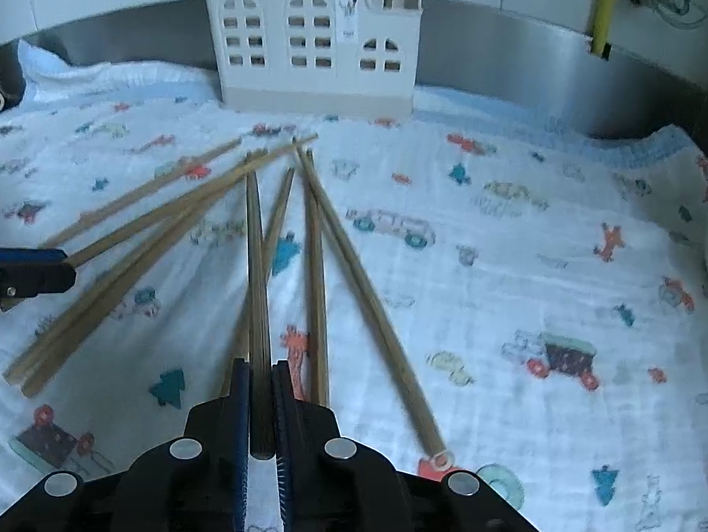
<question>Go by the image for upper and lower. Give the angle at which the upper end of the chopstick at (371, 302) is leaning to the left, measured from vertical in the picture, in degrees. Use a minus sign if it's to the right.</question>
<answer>25</answer>
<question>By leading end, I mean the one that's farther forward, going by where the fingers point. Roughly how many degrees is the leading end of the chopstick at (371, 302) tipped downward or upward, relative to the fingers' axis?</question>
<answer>Up by 30 deg.</answer>
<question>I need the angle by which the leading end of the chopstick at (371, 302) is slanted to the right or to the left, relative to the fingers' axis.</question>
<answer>Left by 11 deg.</answer>
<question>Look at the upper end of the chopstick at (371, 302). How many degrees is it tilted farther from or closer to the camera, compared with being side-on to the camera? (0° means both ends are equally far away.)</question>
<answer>Farther by 41 deg.</answer>
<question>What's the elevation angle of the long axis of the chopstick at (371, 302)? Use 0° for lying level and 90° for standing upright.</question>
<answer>1 deg.</answer>
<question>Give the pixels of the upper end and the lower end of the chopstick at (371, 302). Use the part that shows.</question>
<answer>(297, 153) and (435, 455)</answer>
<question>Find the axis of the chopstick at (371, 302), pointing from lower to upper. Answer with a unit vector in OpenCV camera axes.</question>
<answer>(-0.33, -0.69, 0.64)</answer>
